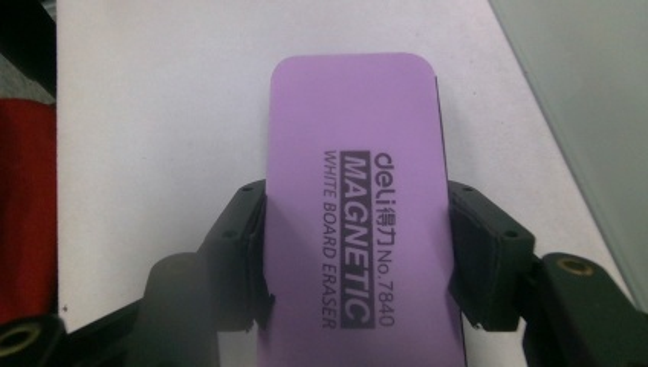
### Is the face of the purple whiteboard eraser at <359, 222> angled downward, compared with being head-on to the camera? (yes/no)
no

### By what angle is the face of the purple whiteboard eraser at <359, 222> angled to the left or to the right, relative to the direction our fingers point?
5 degrees left

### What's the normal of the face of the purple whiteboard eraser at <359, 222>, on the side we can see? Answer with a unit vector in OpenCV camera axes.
x=-0.07, y=-0.26, z=-0.96

